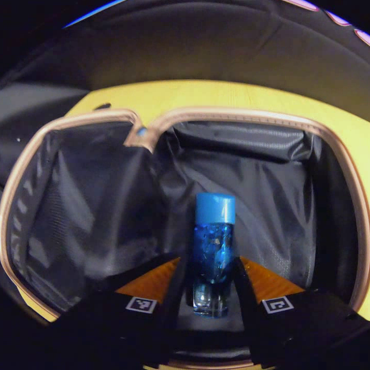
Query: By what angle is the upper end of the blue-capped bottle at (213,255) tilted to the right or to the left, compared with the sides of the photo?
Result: 3 deg right.
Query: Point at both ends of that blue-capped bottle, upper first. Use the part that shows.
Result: (215,193) and (209,316)
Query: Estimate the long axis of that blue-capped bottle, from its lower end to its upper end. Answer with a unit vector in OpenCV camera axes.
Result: [0.09, -0.94, 0.33]
